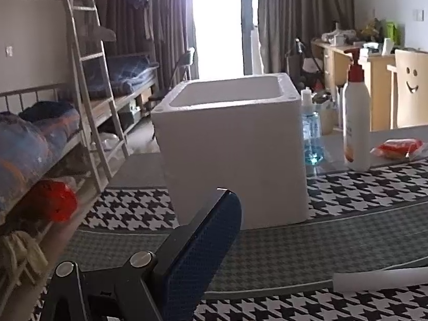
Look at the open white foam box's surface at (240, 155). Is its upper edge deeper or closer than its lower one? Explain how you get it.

Normal (right, down, forward): x=-0.11, y=0.43, z=-0.90
Result: Closer.

